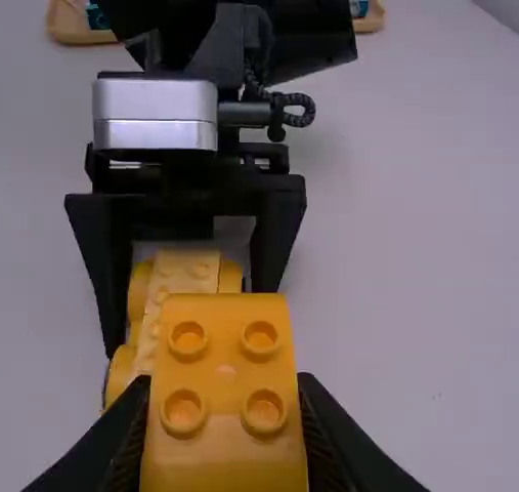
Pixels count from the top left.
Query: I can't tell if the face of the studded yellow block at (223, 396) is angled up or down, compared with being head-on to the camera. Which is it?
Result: Up
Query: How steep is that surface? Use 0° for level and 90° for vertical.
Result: 2 degrees
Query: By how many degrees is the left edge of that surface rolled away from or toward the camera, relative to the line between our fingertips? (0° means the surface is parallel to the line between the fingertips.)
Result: 0 degrees
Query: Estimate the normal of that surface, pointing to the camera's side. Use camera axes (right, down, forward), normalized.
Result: (0.05, -0.64, -0.76)
